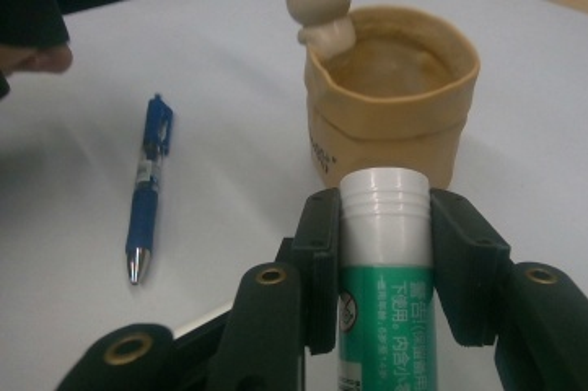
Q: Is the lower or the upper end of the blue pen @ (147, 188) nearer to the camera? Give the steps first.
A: Ends: lower (133, 284); upper (162, 96)
Axis, upper to lower (right, down, forward): [0.15, 0.73, -0.67]
Result: the lower end
